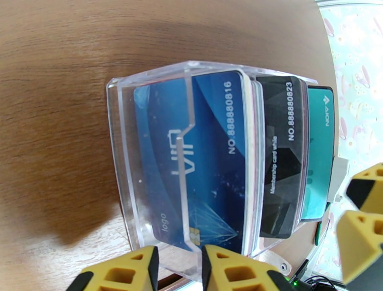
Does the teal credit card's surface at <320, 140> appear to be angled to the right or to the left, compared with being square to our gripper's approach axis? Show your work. Normal (right, down, forward): x=-0.30, y=0.12, z=-0.95
Fingers: x=-0.04, y=-0.44, z=0.90
Result: to the left
